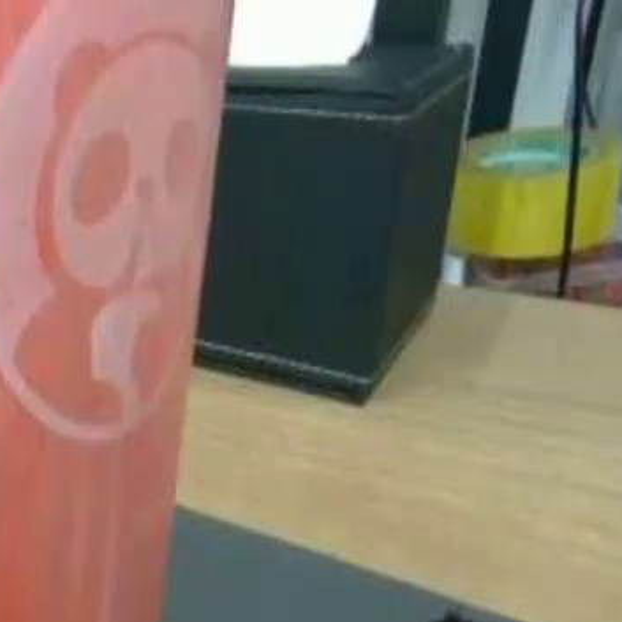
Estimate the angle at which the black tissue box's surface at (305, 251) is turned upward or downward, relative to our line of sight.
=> Down by 13°.
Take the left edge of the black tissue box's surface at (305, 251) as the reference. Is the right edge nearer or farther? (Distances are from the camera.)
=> Nearer.
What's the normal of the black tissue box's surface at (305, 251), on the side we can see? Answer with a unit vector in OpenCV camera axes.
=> (-0.24, 0.25, -0.94)
